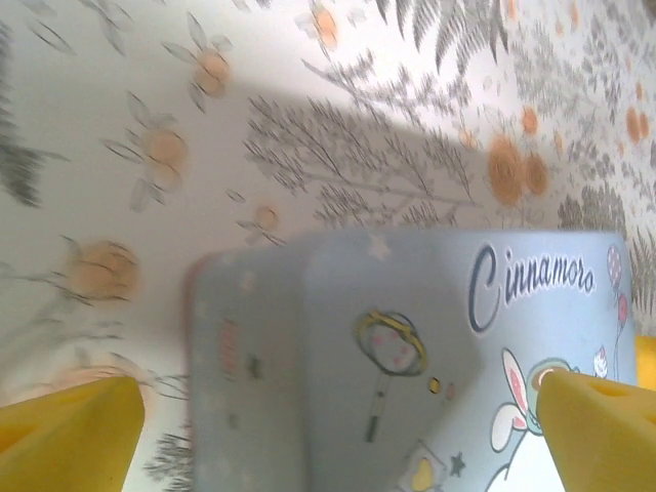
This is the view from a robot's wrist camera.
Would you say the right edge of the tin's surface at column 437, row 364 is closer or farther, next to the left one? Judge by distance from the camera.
farther

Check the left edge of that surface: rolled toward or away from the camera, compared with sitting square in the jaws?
toward

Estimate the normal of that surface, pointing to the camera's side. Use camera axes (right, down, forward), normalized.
x=0.60, y=-0.05, z=-0.80

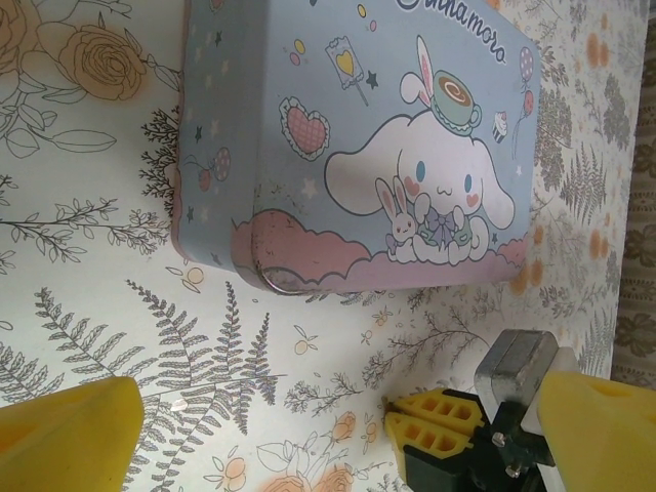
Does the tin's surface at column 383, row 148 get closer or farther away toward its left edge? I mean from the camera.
closer

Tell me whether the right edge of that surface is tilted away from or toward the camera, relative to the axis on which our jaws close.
away

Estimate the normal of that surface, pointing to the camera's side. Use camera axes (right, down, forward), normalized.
x=0.64, y=0.07, z=-0.77

